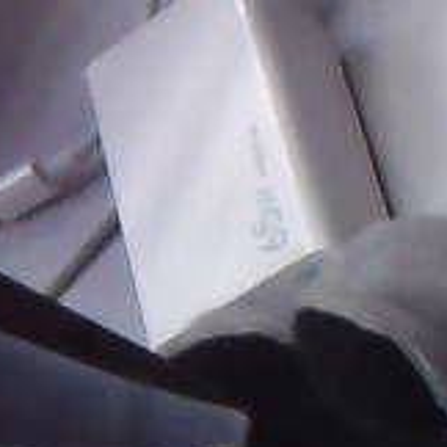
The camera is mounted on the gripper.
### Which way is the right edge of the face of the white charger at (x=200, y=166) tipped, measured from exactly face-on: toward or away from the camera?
toward

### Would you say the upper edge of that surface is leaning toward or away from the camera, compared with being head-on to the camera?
away

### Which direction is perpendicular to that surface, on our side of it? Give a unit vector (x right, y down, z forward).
x=-0.64, y=-0.38, z=-0.66

